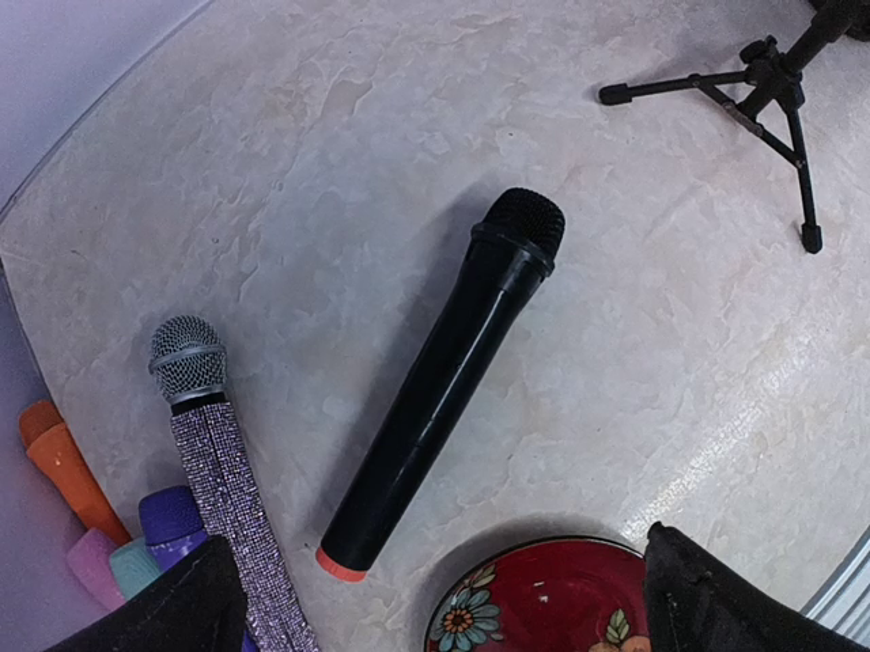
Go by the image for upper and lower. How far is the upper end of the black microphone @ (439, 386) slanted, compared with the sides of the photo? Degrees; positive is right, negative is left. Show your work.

Ends: upper (540, 195); lower (335, 575)
Result: 28

